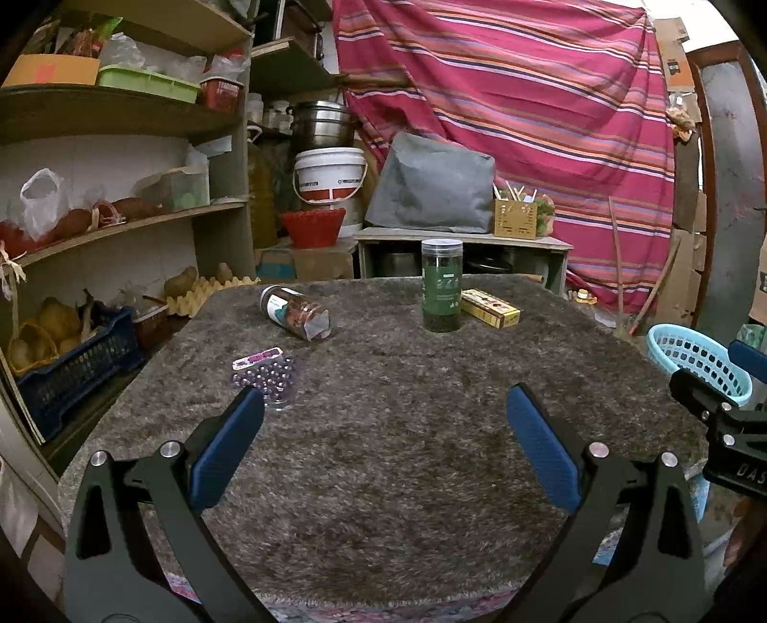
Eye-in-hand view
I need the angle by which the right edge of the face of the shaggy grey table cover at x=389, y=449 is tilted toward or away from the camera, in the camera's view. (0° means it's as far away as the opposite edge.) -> toward the camera by 1°
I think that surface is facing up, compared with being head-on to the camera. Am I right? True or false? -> true
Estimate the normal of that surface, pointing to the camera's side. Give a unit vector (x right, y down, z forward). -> (-0.03, -0.92, -0.39)
